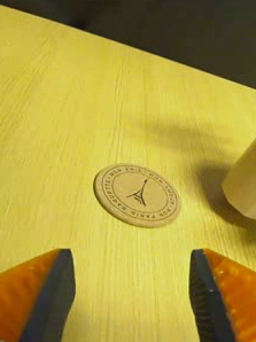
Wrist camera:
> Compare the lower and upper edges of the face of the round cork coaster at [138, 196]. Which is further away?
The upper edge.
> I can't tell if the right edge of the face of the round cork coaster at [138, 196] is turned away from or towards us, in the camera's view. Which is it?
Away.
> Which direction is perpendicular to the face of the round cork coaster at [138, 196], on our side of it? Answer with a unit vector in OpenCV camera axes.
(0.36, -0.67, -0.65)
